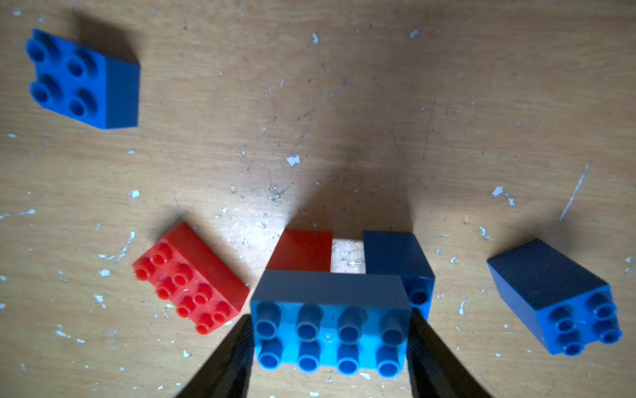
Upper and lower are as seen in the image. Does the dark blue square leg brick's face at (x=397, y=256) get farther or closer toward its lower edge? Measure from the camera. Closer
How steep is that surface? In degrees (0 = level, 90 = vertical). 88°
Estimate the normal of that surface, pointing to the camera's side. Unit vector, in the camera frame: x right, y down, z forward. x=-0.05, y=-0.95, z=-0.32
